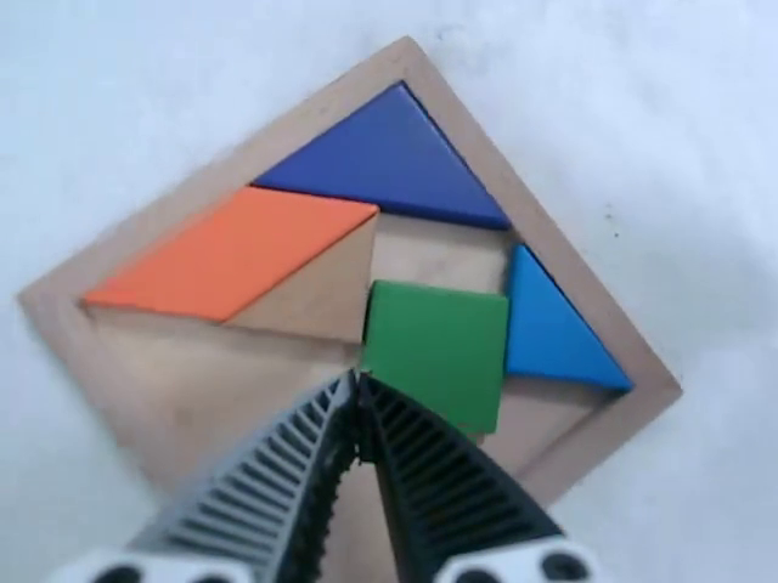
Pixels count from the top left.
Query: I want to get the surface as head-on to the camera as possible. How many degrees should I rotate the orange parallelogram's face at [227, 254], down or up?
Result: Turn it down by 10 degrees.
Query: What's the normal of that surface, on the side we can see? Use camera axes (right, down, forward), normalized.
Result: x=0.07, y=-0.10, z=-0.99
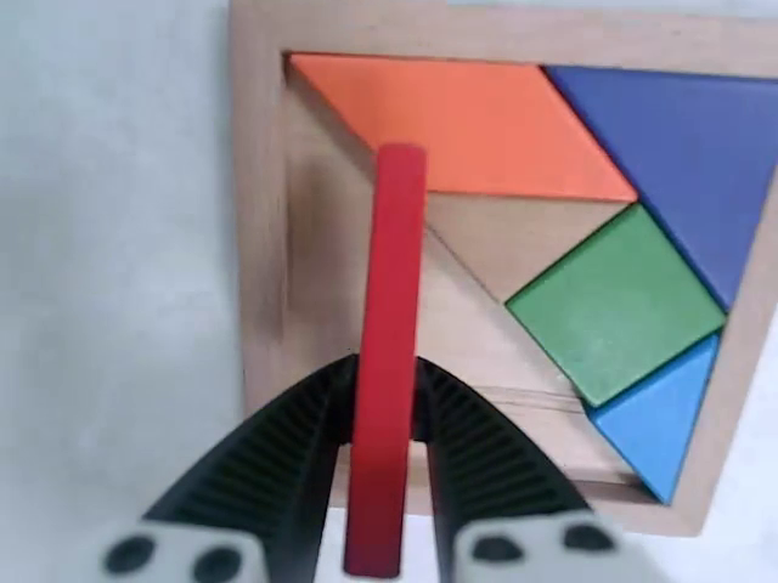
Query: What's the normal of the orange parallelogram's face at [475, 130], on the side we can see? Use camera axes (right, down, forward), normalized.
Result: x=-0.06, y=0.34, z=-0.94
